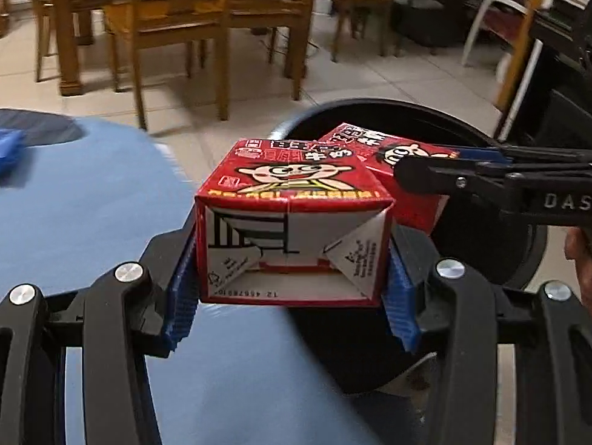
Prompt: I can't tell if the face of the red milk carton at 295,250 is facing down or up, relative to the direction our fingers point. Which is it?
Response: up

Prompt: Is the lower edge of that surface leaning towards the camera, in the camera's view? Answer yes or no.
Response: no

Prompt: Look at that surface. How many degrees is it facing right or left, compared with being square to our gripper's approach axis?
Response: 2 degrees left

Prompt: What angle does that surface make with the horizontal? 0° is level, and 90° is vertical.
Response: 62 degrees

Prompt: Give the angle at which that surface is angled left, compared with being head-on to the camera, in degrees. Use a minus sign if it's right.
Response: 0

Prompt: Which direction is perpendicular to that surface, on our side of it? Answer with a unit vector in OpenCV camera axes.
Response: x=0.00, y=0.38, z=-0.93

